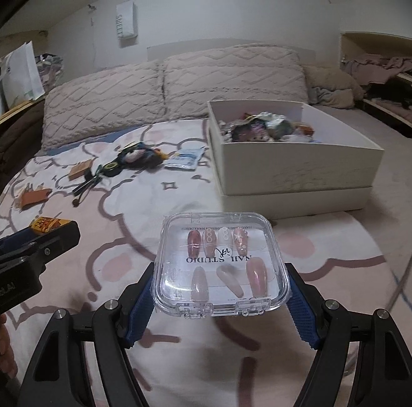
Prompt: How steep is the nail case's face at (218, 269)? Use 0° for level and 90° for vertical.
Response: 12 degrees

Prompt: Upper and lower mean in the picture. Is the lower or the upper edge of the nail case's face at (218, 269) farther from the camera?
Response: the upper edge

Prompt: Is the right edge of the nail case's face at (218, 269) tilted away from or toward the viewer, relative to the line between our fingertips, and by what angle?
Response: 3 degrees away from the viewer

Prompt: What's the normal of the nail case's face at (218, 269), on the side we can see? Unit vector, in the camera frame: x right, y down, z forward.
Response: (0.00, -0.69, -0.72)

